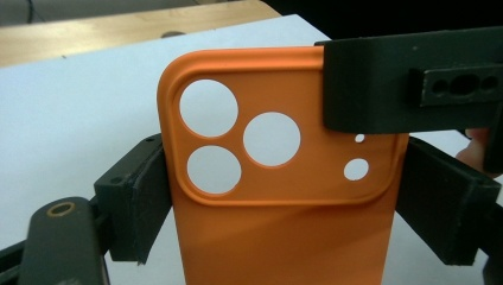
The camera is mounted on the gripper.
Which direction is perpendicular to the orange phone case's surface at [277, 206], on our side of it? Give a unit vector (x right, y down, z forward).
[-0.04, 0.37, -0.93]
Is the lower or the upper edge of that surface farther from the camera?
lower
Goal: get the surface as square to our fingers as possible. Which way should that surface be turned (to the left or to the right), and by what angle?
turn it 2 deg right
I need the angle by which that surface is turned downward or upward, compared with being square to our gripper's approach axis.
4 deg down
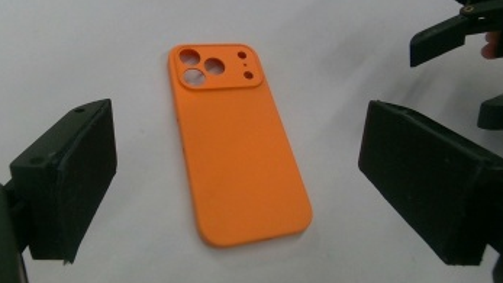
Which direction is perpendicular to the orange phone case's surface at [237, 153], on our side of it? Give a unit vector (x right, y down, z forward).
[0.32, -0.42, -0.85]
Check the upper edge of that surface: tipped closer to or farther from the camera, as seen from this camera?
farther
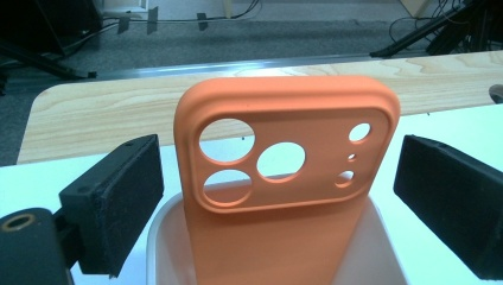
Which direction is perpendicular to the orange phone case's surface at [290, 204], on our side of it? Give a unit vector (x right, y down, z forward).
[0.15, 0.57, -0.81]
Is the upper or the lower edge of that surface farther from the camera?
lower
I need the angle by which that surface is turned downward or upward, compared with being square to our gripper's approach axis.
18 deg down
